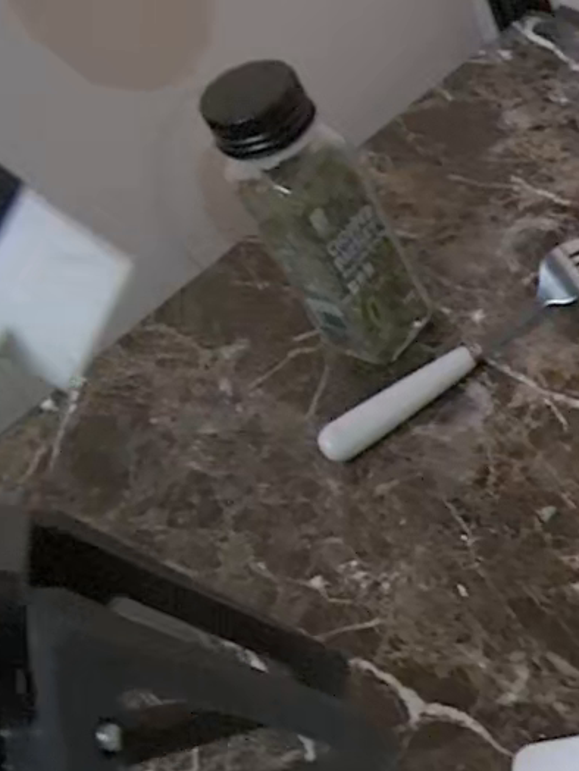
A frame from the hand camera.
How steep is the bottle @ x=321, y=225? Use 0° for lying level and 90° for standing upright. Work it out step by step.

Ends: upper x=233, y=68; lower x=397, y=359
Axis, lower to upper (right, down, forward): x=-0.48, y=-0.75, z=-0.46
Up: x=-0.47, y=-0.71, z=-0.52
Result: 86 degrees

